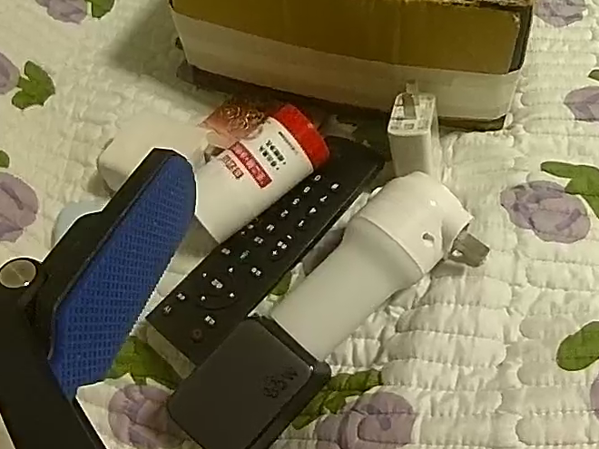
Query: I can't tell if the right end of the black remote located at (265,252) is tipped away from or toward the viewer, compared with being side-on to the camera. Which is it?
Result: Away from the viewer.
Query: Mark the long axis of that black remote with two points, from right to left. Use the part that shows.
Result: (373,148) and (157,351)
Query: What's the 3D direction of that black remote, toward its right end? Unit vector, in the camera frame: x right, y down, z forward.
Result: (0.68, -0.68, 0.28)
